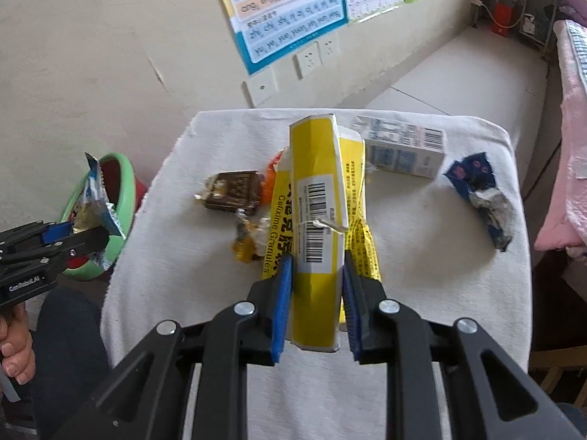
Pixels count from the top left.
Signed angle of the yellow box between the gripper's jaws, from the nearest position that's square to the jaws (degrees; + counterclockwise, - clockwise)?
0
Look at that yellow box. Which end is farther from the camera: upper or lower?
Upper
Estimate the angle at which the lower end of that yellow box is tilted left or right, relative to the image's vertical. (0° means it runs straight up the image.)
0 degrees
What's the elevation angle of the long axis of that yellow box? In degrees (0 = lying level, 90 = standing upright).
16 degrees
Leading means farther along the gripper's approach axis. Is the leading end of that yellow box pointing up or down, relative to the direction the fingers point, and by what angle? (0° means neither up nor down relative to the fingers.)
59 degrees up
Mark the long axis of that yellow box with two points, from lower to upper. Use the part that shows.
(317, 352) and (318, 114)
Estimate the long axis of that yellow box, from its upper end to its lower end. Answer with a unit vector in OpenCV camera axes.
(-0.03, 0.98, -0.18)
